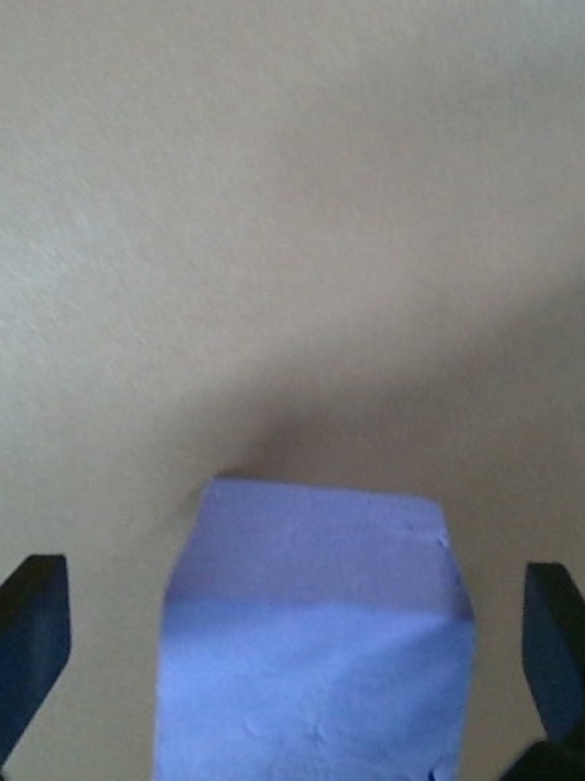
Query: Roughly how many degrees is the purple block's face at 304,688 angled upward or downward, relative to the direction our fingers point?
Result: 0 degrees
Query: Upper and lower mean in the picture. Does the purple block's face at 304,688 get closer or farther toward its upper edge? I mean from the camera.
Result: closer
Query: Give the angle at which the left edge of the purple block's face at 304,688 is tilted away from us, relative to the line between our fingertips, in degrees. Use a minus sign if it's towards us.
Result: 0
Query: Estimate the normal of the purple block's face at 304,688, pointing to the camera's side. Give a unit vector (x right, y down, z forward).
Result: x=-0.07, y=0.19, z=-0.98
